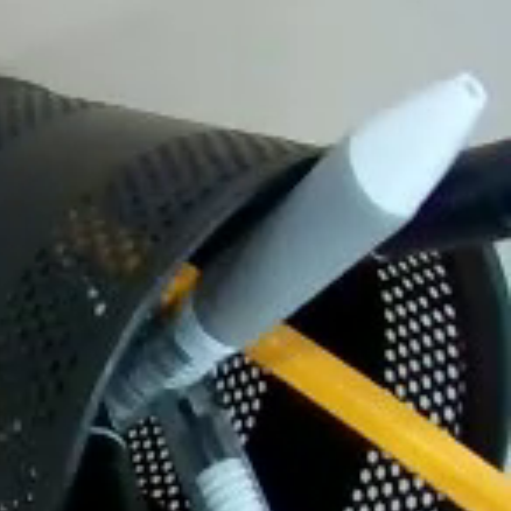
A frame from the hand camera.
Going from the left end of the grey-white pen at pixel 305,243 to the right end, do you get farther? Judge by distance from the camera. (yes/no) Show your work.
Ends: right 478,83; left 121,395
Axis, left to right (right, down, forward): [0.62, -0.50, -0.60]
Result: no
